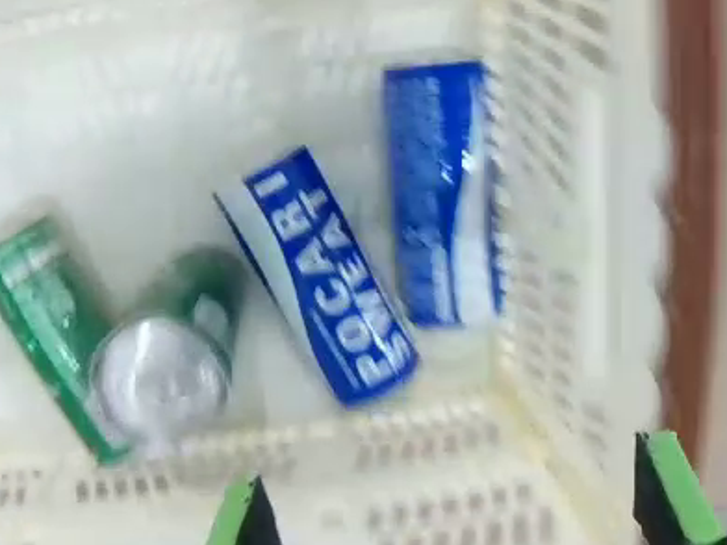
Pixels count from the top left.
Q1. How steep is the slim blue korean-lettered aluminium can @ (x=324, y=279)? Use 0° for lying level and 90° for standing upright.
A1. 4 degrees

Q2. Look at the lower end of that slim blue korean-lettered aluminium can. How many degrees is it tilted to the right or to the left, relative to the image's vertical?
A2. right by 27 degrees

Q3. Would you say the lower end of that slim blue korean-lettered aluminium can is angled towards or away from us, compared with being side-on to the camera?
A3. away

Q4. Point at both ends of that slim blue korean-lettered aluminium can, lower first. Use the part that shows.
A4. (x=384, y=392) and (x=266, y=165)

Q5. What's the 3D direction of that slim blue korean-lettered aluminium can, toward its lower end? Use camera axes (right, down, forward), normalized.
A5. (0.44, 0.88, 0.19)

